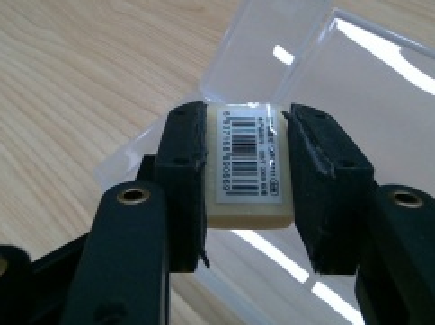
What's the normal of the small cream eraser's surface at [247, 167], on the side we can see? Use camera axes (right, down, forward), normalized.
x=0.01, y=-0.42, z=-0.91
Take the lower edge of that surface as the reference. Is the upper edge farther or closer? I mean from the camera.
farther
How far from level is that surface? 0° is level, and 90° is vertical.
11 degrees
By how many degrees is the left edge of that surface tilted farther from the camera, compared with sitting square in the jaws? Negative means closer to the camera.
0
